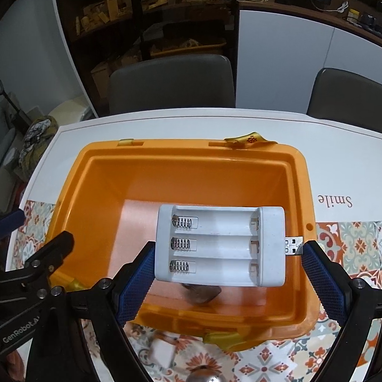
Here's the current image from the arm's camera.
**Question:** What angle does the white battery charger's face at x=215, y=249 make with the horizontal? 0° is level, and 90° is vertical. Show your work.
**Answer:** Normal (right, down, forward): [-0.15, -0.38, -0.91]
Up: [-0.16, -0.49, -0.86]
Result: 7°

